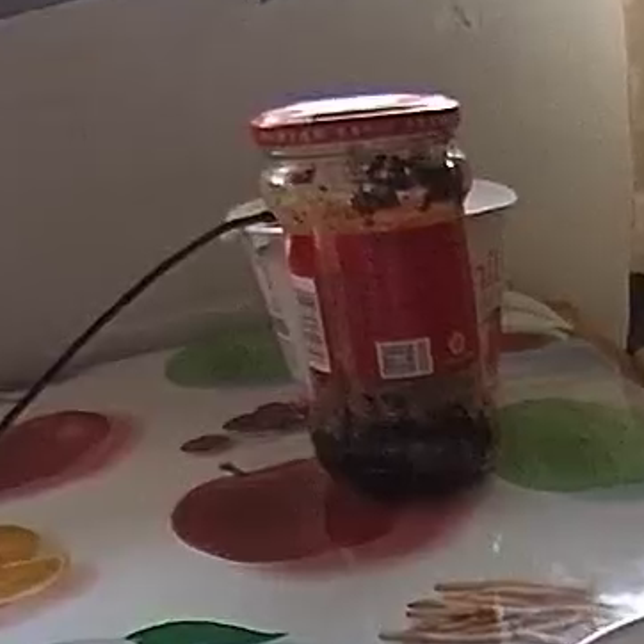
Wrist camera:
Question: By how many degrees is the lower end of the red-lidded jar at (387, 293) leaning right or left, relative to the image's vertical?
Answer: 8° right.

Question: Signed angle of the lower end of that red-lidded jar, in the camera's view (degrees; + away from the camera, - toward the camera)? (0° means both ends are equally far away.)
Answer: 14

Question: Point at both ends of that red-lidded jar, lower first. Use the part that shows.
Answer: (410, 496) and (357, 94)

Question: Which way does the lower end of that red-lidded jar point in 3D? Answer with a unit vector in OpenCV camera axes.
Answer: (0.13, 0.96, 0.26)

